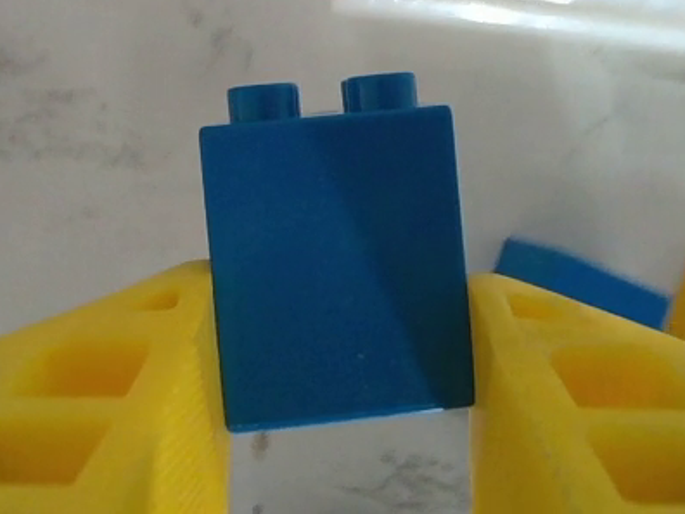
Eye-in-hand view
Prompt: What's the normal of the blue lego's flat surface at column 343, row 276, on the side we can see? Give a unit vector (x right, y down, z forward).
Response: [0.01, 0.12, -0.99]

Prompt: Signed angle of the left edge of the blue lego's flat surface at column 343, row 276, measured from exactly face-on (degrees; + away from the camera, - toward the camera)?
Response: -1

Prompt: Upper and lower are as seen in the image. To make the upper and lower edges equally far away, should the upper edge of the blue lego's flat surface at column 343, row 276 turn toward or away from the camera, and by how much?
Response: Turn it 8° away from the camera

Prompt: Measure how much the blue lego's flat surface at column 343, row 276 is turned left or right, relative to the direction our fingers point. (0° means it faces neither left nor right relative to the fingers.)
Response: 2° right

